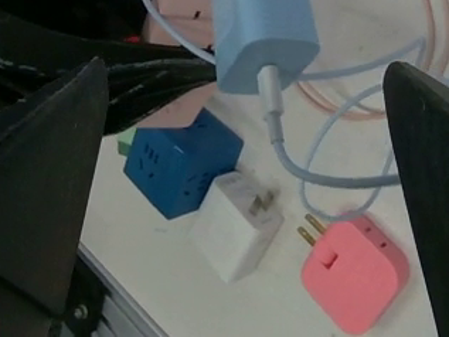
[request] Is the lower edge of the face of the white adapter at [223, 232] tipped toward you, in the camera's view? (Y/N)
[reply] N
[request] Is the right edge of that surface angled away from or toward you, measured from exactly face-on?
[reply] Toward
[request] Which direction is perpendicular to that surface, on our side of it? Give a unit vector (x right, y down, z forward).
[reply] (-0.67, 0.20, -0.71)
